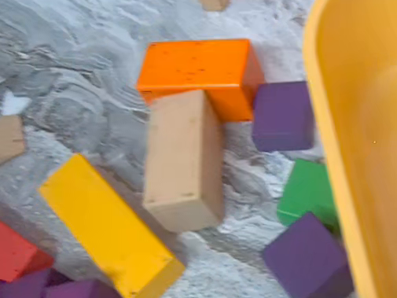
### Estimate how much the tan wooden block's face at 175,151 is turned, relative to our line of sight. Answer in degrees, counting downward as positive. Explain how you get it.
Normal (right, down, forward): x=-0.38, y=-0.53, z=-0.76
Result: -35

